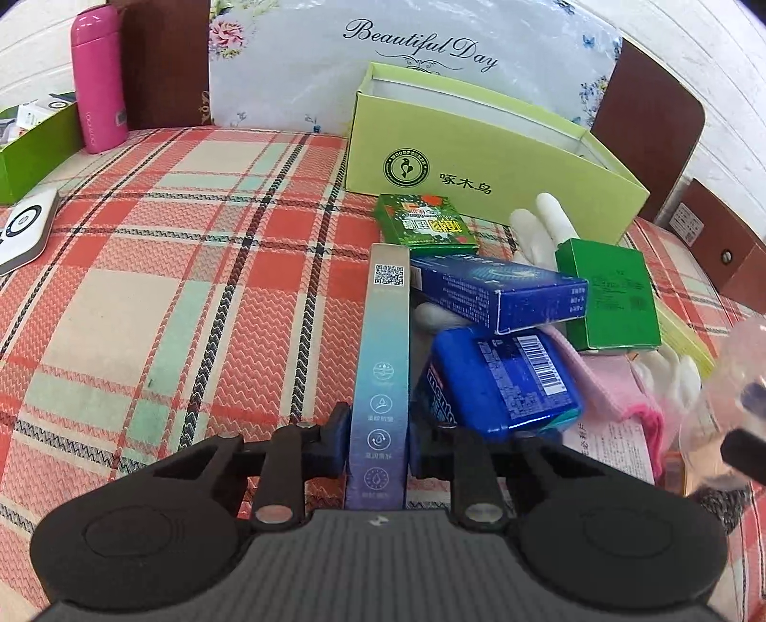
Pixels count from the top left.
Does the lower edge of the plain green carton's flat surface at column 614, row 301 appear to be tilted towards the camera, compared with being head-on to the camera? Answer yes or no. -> yes
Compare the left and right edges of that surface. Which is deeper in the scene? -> right
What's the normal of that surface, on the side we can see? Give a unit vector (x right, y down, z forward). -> [0.09, -0.29, -0.95]
